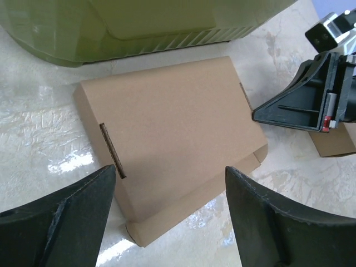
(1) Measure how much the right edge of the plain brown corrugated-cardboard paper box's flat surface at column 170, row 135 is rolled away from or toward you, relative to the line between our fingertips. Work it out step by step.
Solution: Normal (right, down, forward): x=0.54, y=-0.21, z=-0.82
Line between the fingertips: x=1.00, y=0.00, z=0.00
Result: Away by 32°
